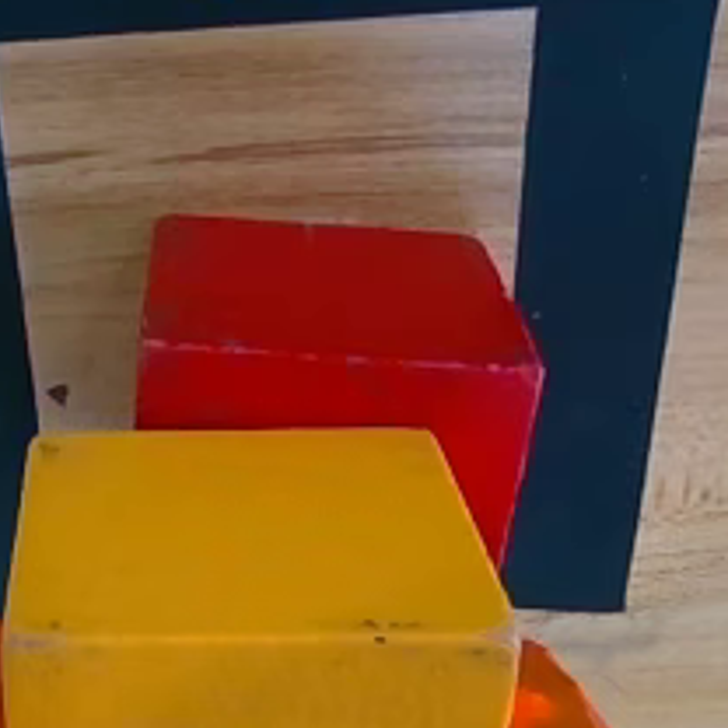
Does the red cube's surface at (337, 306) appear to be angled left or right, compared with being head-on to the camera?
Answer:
right
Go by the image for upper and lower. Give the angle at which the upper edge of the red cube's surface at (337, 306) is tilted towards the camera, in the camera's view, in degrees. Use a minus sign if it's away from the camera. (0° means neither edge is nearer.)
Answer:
-68
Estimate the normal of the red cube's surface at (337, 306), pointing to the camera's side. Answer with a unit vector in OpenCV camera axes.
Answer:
x=0.11, y=-0.91, z=-0.41
